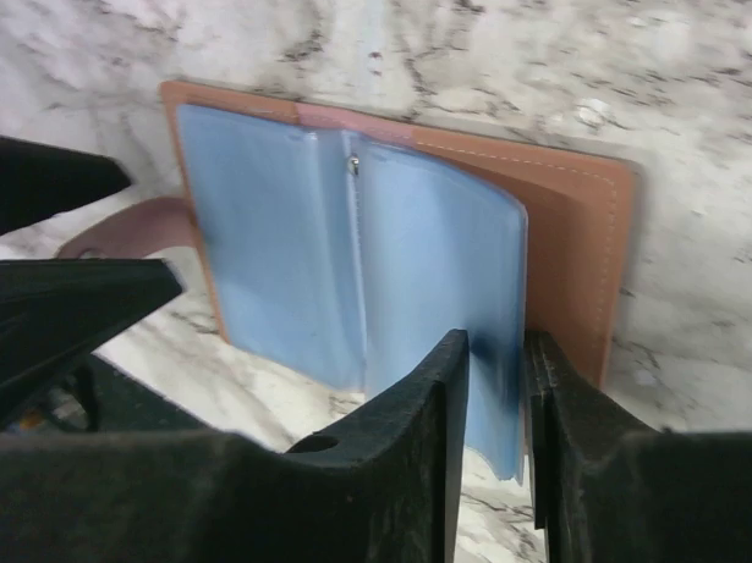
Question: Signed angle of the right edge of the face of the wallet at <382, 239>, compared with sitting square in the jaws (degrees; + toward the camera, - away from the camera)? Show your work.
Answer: Normal (right, down, forward): [-0.57, 0.42, -0.71]
Line between the fingertips: [0.97, -0.01, -0.26]
Result: 22

